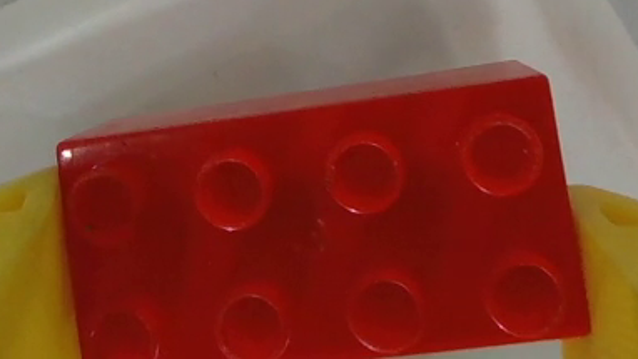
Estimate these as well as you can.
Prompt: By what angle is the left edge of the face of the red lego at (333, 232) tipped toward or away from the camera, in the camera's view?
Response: Away by 2 degrees.

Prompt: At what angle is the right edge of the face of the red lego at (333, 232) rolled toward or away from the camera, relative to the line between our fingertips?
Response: Toward by 2 degrees.

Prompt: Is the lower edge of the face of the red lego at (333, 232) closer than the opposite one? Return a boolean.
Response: False

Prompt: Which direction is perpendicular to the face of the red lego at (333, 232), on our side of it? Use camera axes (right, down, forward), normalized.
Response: (-0.05, 0.24, -0.97)

